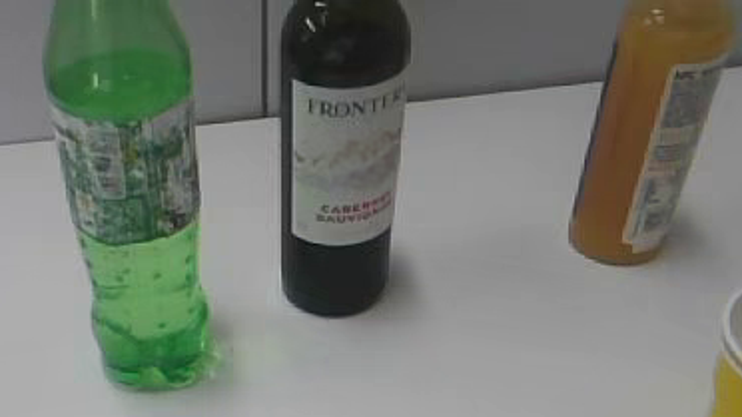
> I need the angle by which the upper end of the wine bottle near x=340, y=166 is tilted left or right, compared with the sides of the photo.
Right by 4 deg
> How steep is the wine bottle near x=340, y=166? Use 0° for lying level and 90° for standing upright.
85 deg
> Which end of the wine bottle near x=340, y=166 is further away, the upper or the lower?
Lower
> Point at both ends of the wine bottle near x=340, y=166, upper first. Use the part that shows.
x=352, y=0 and x=330, y=316
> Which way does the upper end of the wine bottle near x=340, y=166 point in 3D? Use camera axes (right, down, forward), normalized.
[0.06, -0.79, -0.61]
